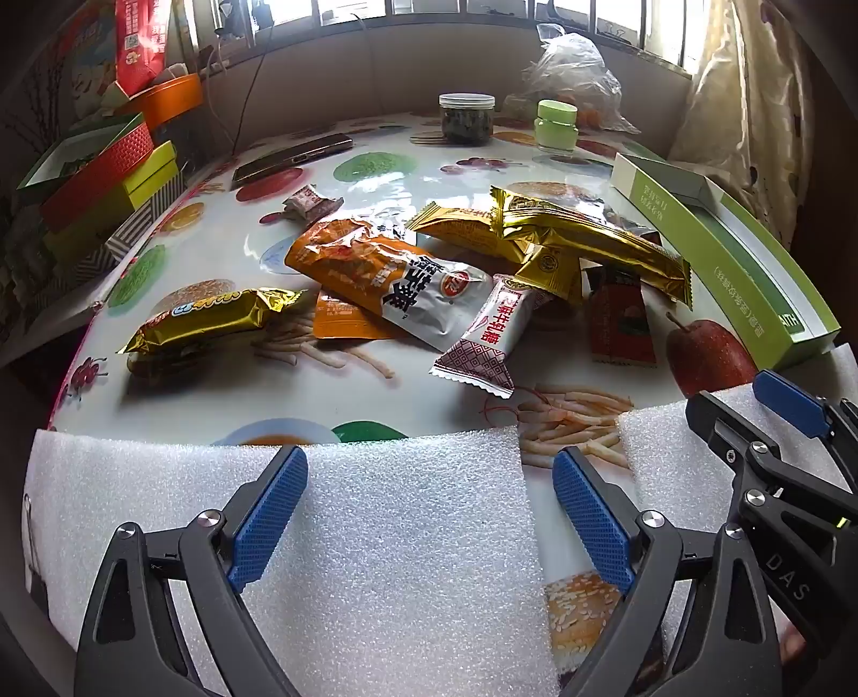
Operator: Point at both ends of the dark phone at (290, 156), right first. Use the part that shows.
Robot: (352, 139) and (231, 179)
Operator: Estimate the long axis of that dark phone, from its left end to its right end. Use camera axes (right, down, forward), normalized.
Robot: (0.91, -0.34, 0.21)
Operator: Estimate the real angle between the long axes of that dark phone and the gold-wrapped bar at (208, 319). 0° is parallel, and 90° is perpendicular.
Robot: 14°
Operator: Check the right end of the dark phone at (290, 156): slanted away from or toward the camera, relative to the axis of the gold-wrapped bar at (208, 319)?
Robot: Away from the camera
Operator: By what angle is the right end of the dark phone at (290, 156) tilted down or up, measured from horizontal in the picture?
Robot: Up by 19°
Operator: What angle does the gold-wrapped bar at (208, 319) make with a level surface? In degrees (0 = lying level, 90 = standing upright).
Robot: 1°
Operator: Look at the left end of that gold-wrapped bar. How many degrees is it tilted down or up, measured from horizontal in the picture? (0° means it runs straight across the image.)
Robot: Down by 16°
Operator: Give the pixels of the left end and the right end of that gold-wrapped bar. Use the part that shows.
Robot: (116, 349) and (303, 294)
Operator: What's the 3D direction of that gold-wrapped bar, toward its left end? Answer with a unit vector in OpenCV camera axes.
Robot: (-0.98, 0.17, -0.05)
